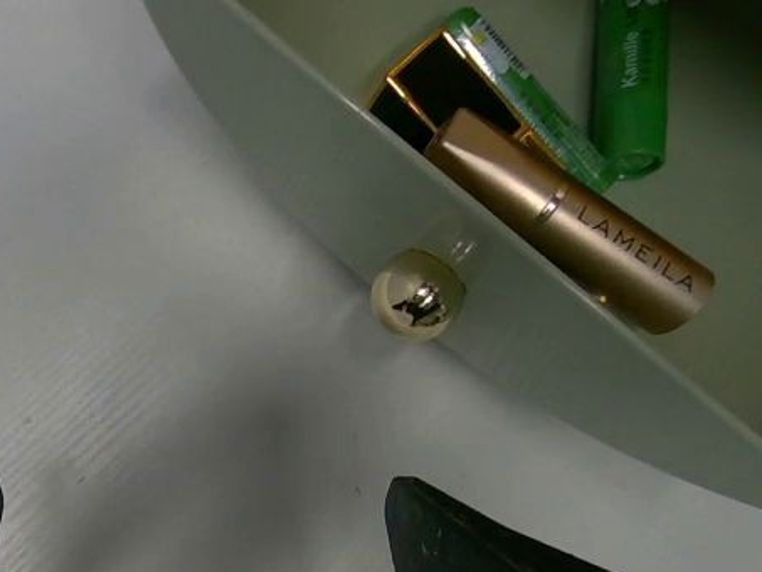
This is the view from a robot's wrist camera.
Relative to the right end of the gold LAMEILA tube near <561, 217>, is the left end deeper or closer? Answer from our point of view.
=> closer
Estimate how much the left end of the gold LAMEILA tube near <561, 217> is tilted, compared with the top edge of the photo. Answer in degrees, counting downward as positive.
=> -37
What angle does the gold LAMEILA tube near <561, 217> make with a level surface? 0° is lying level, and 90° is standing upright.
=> 2 degrees
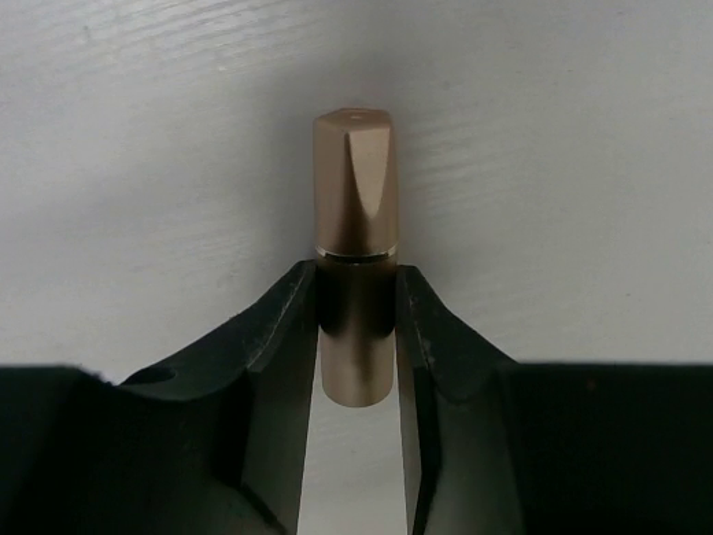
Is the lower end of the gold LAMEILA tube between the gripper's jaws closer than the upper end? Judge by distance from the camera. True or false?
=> false
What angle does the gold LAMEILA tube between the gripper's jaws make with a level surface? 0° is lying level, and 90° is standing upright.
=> 3 degrees
